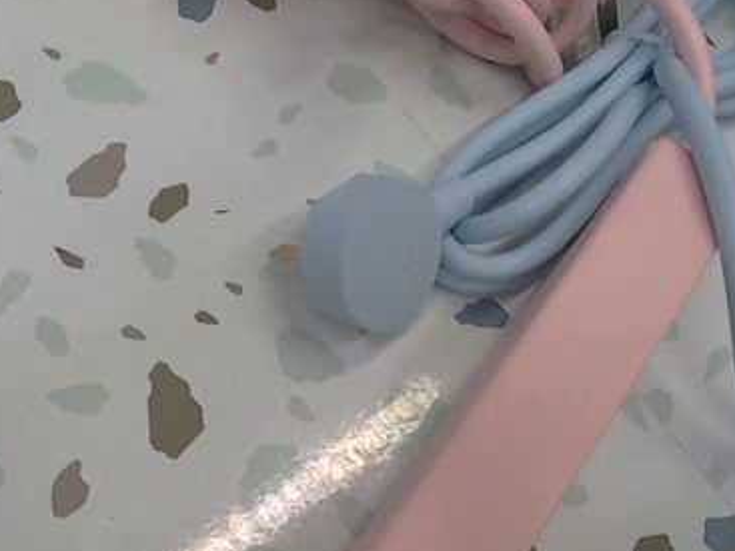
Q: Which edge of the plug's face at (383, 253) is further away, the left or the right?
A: Right
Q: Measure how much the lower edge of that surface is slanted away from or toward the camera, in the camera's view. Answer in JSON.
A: {"direction": "away", "degrees": 5}
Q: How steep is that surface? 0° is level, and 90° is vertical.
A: 39°
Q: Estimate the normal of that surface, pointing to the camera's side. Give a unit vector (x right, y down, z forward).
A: x=0.61, y=0.09, z=-0.79
